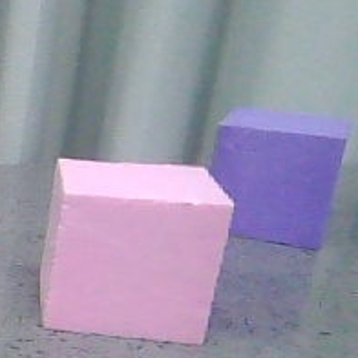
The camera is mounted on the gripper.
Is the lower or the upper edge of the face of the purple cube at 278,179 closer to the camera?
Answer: Upper.
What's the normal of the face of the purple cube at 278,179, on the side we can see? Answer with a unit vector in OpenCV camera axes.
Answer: [-0.17, 0.21, -0.96]
